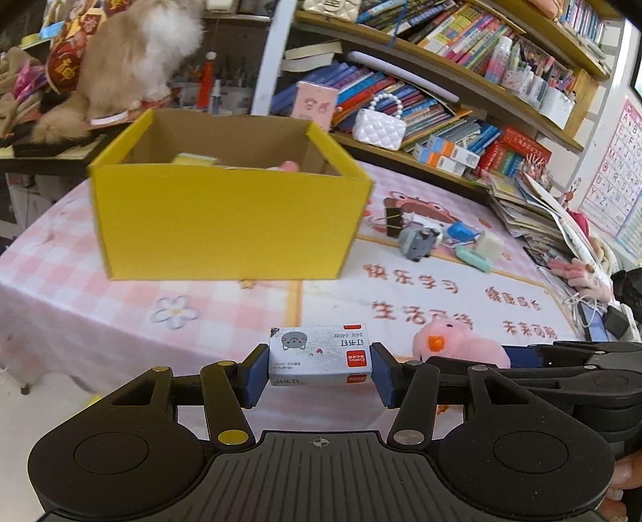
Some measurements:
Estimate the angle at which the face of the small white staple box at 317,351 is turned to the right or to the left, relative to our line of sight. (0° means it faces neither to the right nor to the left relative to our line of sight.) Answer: Right by 2 degrees
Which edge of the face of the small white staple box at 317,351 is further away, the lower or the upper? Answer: Upper
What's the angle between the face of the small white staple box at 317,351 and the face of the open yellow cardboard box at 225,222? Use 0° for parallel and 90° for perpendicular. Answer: 86 degrees
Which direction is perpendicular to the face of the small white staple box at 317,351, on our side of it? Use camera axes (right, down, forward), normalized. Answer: [0.04, -0.78, -0.62]
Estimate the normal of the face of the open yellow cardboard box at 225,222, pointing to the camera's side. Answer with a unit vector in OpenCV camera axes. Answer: [0.27, 0.66, -0.70]
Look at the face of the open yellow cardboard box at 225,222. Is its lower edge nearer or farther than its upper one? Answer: Farther
